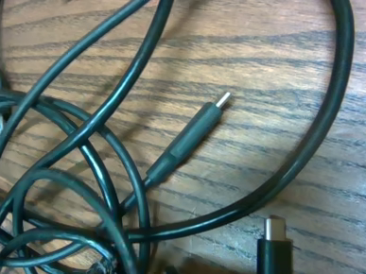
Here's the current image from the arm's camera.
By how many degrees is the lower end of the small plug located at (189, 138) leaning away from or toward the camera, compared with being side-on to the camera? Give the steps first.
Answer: Ends: lower (151, 181); upper (229, 92)
Axis, upper to lower (right, down, forward): x=-0.65, y=0.76, z=0.03
Result: away from the camera by 1°
